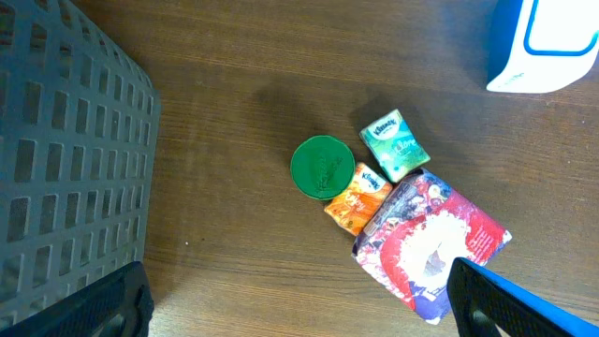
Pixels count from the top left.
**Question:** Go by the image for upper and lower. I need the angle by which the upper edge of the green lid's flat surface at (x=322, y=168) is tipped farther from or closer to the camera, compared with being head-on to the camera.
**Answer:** 0°.

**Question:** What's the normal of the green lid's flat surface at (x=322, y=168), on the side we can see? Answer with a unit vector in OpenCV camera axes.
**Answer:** (-0.03, 0.00, -1.00)

